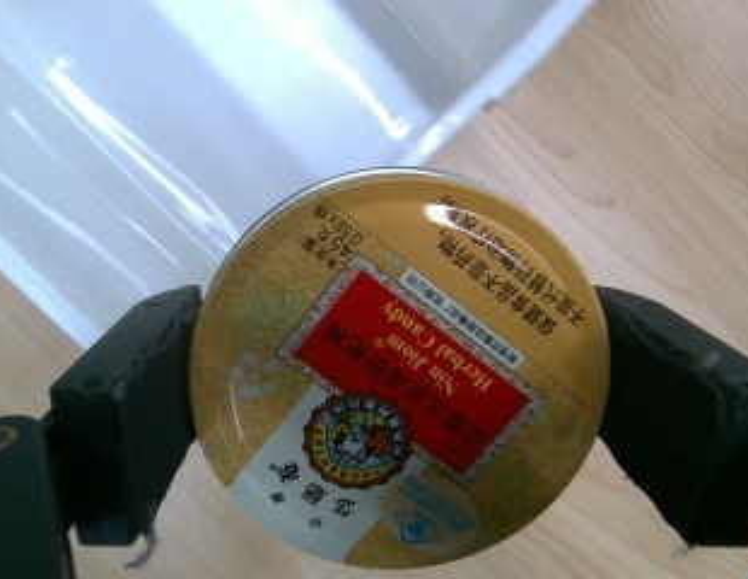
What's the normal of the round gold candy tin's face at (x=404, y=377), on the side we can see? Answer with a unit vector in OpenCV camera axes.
(0.07, 0.19, -0.98)

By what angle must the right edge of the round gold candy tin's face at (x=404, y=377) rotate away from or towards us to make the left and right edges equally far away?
Turn it towards us by 8 degrees

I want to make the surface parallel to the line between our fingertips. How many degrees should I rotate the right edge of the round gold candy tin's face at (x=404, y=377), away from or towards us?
Turn it towards us by 1 degree

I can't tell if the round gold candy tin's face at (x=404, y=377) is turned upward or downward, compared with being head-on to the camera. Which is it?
Downward

